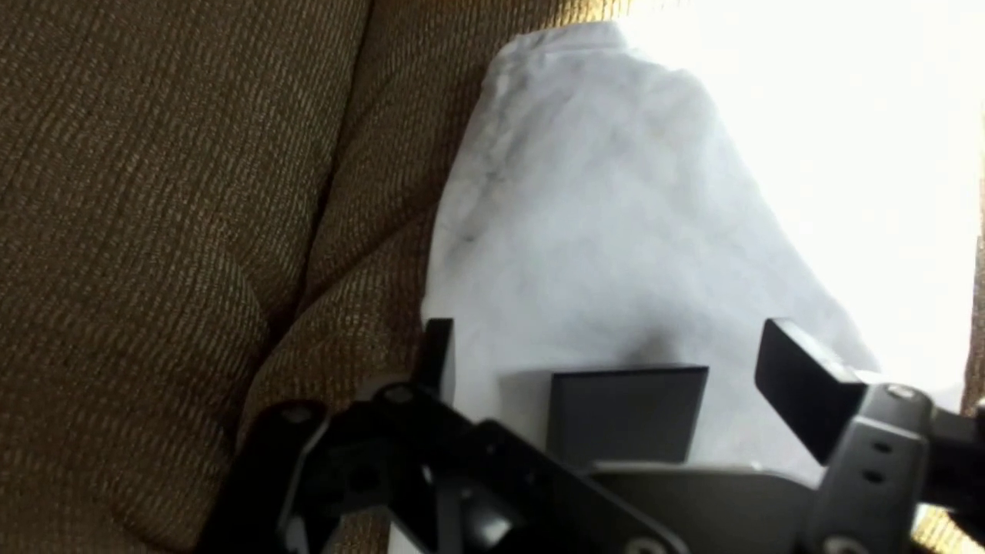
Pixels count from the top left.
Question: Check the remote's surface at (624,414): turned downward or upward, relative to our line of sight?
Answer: Down.

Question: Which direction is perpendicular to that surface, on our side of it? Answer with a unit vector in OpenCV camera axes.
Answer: (0.02, 0.24, -0.97)

